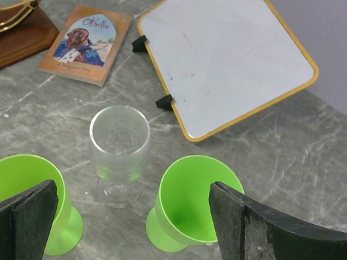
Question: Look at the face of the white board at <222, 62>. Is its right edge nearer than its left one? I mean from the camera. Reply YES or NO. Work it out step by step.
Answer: Normal (right, down, forward): [-0.37, -0.27, -0.89]
Result: YES

